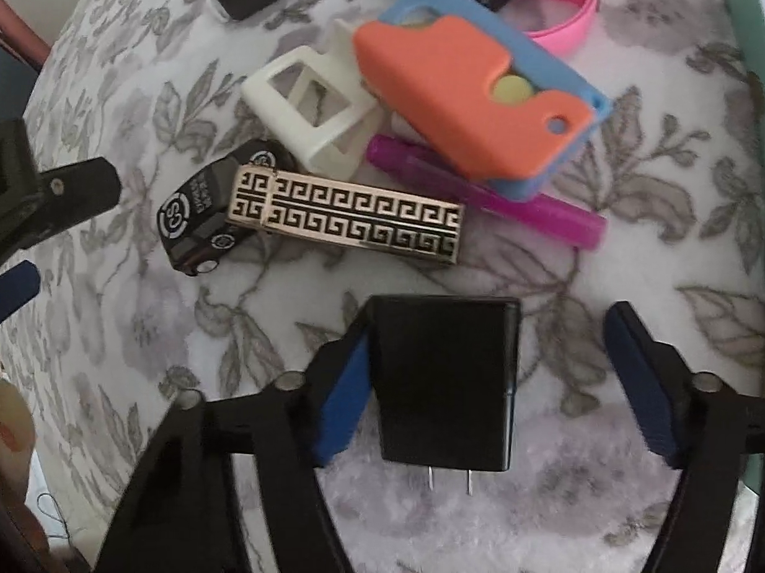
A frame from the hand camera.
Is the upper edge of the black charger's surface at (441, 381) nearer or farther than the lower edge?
nearer
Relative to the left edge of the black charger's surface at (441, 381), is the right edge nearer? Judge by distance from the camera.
yes
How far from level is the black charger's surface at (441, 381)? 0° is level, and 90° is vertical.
10 degrees
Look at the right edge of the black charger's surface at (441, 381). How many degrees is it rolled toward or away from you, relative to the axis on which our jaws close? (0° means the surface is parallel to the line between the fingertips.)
toward by 3 degrees
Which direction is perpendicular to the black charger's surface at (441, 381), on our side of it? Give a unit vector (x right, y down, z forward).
(-0.34, 0.13, -0.93)
